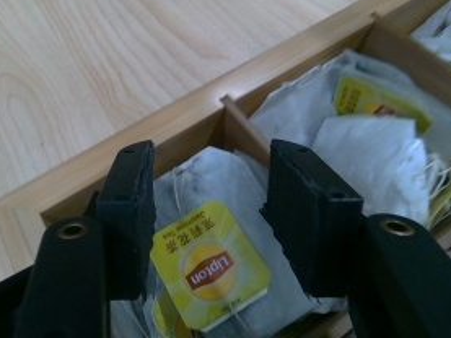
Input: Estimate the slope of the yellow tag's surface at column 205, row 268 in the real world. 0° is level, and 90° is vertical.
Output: 15°
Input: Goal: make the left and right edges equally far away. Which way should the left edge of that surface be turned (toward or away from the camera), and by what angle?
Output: turn it 12° toward the camera
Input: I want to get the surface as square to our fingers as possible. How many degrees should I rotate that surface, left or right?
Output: turn it 20° right
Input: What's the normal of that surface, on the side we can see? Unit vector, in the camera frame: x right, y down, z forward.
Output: (-0.15, -0.25, -0.96)
